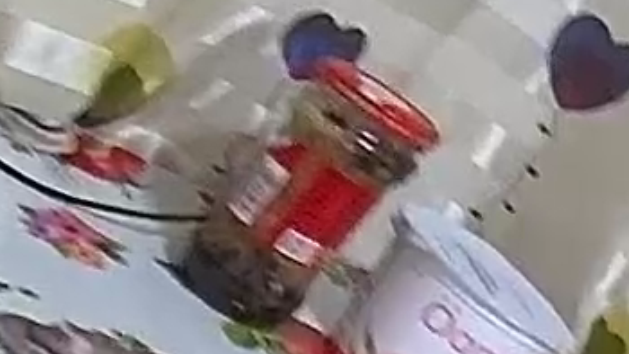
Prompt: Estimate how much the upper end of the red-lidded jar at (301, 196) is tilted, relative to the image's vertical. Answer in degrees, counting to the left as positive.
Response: -37

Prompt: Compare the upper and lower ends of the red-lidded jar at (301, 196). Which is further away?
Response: The lower end

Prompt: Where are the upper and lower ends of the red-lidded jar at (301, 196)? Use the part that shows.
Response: (387, 86) and (218, 309)

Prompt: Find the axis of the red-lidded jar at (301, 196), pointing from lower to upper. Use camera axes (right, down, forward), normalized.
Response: x=0.56, y=-0.79, z=-0.24

